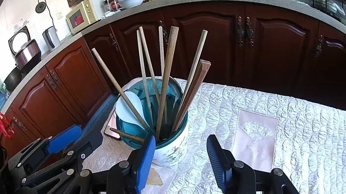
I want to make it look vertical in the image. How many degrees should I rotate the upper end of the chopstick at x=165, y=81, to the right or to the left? Turn it 9° left.
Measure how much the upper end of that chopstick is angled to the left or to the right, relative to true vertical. 23° right.
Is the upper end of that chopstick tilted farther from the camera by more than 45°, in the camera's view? No.
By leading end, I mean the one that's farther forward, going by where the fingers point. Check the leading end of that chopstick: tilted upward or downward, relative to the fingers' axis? Down.
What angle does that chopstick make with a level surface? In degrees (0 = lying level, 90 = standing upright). 66°.
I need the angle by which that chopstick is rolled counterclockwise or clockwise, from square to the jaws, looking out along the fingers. 12° CW.
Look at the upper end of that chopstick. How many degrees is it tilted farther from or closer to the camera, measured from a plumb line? 2° farther.
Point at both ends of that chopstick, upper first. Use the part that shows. x=175, y=26 and x=157, y=136
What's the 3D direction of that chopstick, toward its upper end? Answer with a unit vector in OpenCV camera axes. [0.16, -0.81, -0.57]
